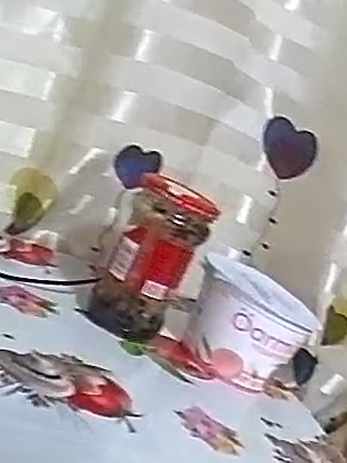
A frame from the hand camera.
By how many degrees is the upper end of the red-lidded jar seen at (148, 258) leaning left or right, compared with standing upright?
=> 1 degree right
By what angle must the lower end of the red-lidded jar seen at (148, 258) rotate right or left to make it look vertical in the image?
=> turn it 26 degrees right
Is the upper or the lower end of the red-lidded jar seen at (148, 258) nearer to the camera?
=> the upper end
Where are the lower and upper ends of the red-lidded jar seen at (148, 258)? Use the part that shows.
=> (111, 333) and (184, 184)
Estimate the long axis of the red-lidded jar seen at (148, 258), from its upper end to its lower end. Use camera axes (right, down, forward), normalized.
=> x=-0.45, y=0.87, z=0.20
